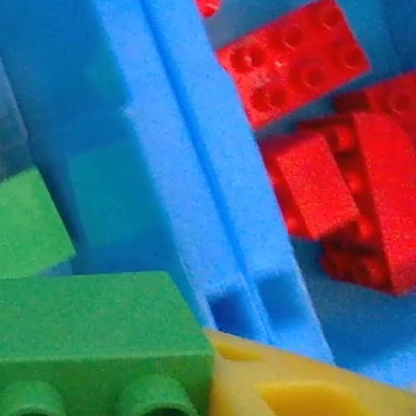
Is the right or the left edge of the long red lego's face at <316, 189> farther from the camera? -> right
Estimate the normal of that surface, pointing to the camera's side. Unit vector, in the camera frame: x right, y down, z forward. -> x=0.44, y=0.08, z=-0.90
